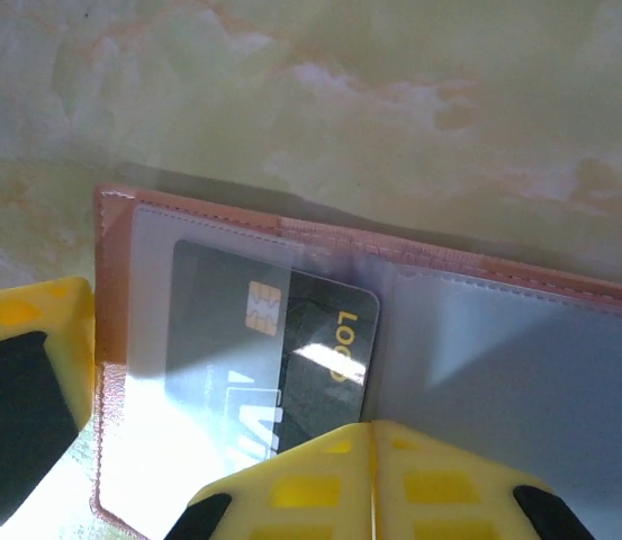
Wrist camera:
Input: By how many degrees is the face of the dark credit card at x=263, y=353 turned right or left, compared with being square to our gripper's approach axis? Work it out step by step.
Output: Normal (right, down, forward): (-0.50, 0.13, -0.86)
Fingers: (0.11, -0.42, 0.90)
Result: left by 24°
